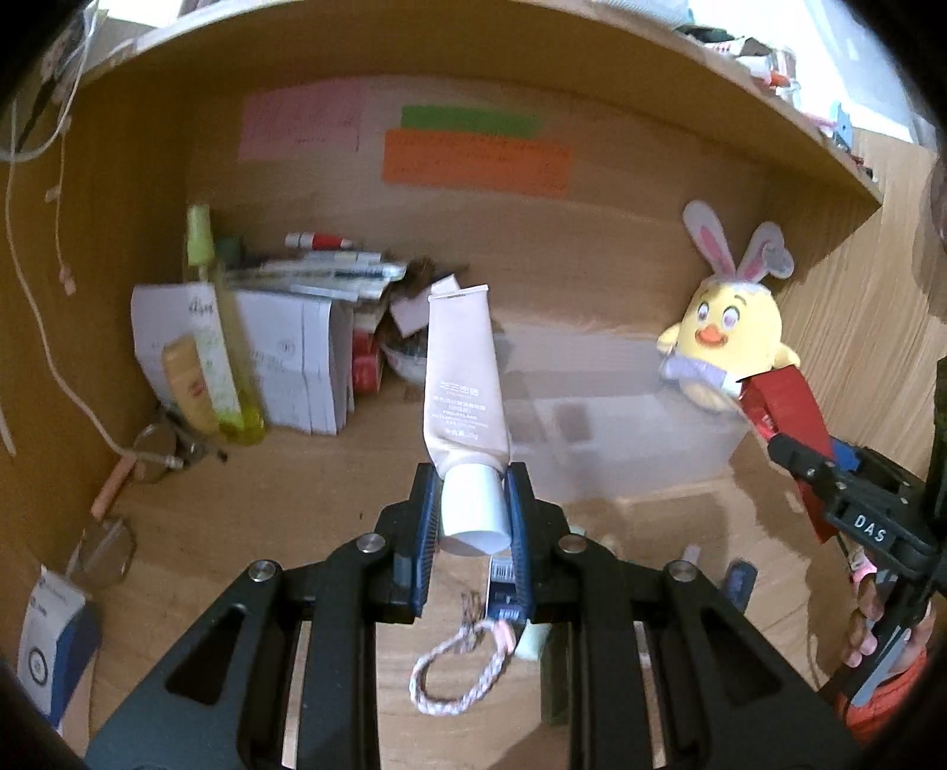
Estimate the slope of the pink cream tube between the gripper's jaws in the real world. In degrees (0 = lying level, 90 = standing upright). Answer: 6 deg
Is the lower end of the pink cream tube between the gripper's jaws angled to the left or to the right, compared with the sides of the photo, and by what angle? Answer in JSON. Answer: {"direction": "right", "degrees": 5}
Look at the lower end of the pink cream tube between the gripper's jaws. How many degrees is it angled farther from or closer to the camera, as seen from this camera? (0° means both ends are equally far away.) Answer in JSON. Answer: {"direction": "closer", "degrees": 51}
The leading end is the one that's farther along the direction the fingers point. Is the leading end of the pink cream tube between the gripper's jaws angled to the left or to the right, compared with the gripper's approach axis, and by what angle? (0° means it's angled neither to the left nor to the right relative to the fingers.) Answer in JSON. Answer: {"direction": "left", "degrees": 4}
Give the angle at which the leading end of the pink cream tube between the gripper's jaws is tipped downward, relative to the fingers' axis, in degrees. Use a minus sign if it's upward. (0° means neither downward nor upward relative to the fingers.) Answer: -25
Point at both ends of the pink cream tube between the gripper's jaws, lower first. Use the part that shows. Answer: 478,555 and 456,287
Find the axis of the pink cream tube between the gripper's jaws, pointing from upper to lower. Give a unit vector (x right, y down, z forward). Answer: (0.07, 0.65, -0.76)
